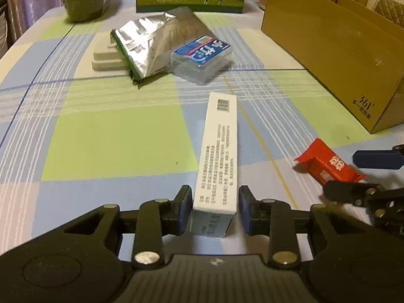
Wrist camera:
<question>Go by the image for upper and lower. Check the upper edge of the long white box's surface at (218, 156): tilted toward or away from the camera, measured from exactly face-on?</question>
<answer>away</answer>
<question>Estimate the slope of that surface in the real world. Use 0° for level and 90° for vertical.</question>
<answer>4 degrees</answer>
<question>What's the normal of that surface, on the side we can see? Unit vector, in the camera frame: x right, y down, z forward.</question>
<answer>(0.08, -0.69, -0.72)</answer>
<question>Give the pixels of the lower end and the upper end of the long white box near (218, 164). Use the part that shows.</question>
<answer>(214, 236) and (222, 92)</answer>
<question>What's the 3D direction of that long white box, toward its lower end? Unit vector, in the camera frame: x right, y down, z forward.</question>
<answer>(-0.09, 0.73, -0.68)</answer>
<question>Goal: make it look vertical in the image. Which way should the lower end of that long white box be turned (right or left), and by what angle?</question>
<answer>turn it 3 degrees right</answer>
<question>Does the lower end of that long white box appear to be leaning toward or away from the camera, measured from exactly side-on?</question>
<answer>toward</answer>
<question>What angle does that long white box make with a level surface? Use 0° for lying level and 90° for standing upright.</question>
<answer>2 degrees</answer>
